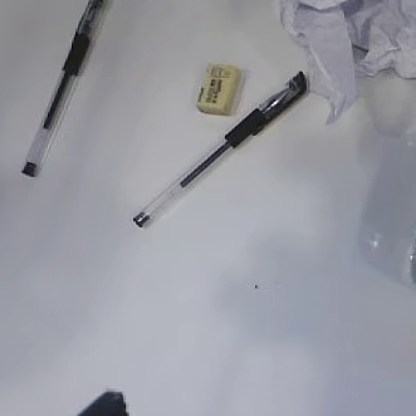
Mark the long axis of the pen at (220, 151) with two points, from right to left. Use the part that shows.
(306, 78) and (135, 223)
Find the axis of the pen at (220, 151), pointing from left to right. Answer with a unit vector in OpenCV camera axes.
[0.76, -0.64, -0.12]
